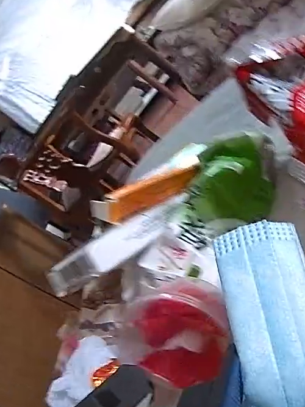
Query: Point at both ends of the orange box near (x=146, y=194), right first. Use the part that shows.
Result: (x=199, y=170) and (x=94, y=220)
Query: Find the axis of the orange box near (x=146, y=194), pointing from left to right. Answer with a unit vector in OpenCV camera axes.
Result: x=0.83, y=-0.39, z=0.40
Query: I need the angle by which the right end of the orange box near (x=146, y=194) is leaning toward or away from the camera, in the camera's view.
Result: 24° away from the camera
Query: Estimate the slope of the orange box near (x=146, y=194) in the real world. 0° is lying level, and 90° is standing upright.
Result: 35°
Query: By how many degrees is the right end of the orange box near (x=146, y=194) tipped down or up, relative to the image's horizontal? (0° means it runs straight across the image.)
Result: 25° up
